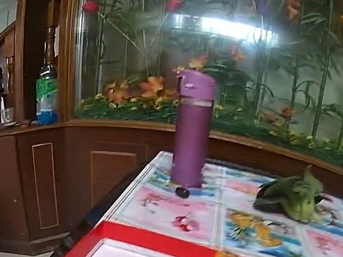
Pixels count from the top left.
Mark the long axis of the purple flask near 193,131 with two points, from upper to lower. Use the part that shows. 201,70 and 184,193
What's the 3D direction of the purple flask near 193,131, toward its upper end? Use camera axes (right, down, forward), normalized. [0.11, -0.98, -0.15]
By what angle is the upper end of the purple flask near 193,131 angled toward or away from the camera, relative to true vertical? 0°.
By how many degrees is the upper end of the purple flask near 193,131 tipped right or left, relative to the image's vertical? 8° right.
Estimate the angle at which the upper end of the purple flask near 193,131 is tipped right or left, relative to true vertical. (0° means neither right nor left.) 3° left.
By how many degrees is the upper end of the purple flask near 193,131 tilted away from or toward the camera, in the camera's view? 9° toward.
